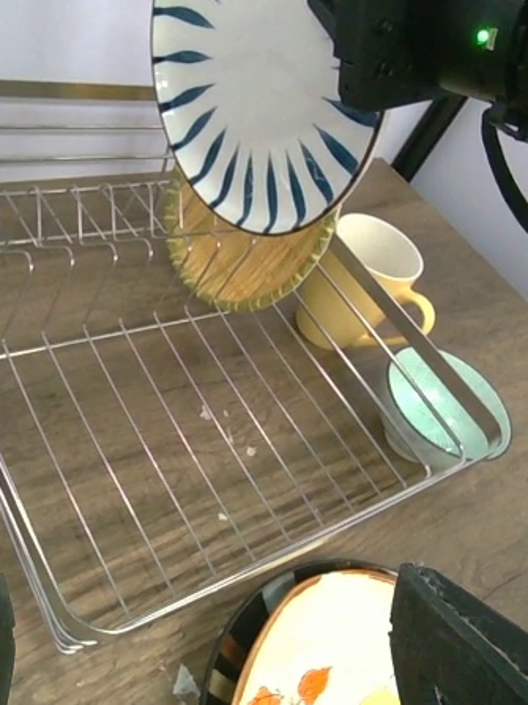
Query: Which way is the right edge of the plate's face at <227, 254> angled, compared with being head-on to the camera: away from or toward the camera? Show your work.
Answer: Normal (right, down, forward): [-0.59, 0.02, -0.81]
Result: toward
